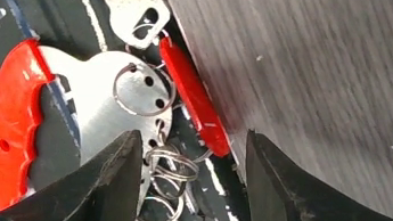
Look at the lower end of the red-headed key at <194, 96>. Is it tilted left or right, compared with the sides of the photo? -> Right
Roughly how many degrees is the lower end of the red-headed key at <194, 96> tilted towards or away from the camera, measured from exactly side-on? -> Away from the camera by 4 deg
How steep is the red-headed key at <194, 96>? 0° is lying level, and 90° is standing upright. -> 4 deg
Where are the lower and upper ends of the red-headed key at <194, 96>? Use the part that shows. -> <224, 156> and <164, 37>
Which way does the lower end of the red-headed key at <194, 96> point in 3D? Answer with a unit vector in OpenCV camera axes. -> (0.44, 0.89, 0.10)
